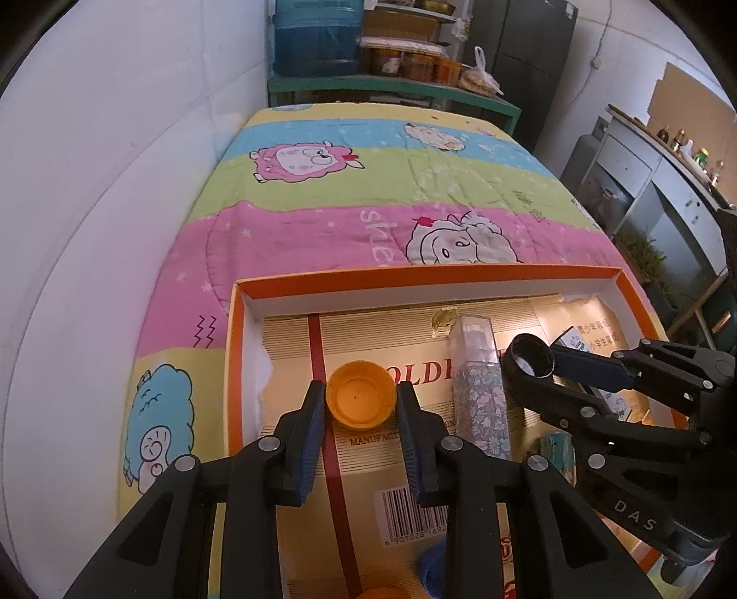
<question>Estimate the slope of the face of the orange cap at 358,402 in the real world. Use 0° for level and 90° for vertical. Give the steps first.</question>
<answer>Normal (right, down, forward): (0.04, -0.46, -0.89)
Up: (0.10, -0.61, -0.79)
Result: 11°.</answer>
